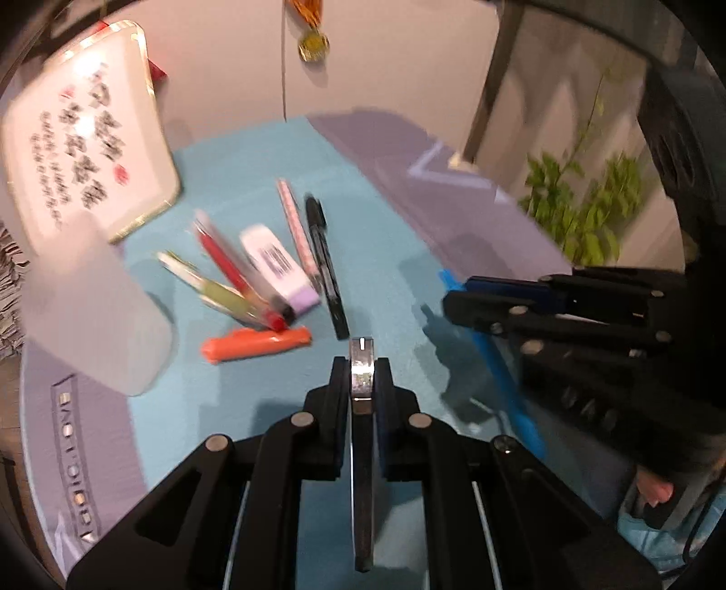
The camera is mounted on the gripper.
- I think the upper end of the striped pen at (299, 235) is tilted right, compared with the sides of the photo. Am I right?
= No
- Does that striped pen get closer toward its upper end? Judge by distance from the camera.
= No
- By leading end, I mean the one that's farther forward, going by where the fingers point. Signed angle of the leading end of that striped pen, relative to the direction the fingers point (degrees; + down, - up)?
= -43
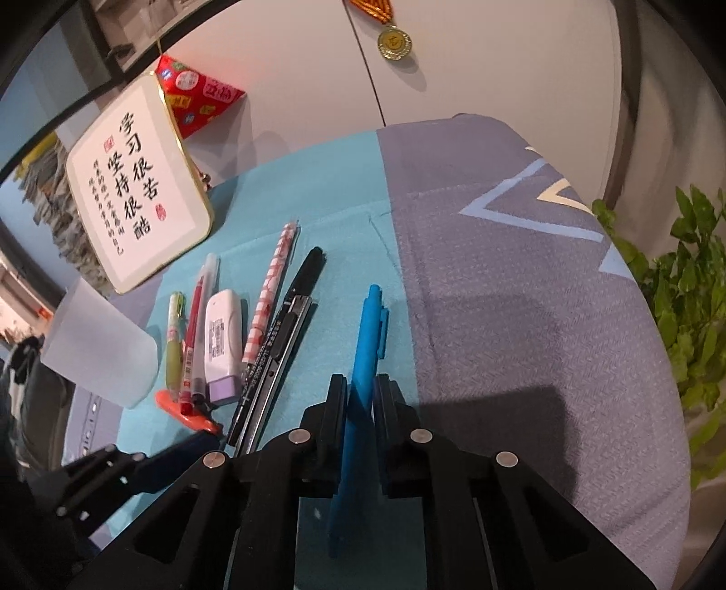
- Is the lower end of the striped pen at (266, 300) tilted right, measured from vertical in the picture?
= No
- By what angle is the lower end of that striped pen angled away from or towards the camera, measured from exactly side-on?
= Towards by 34 degrees
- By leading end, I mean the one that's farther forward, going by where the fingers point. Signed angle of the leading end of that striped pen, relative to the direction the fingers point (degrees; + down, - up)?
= -43
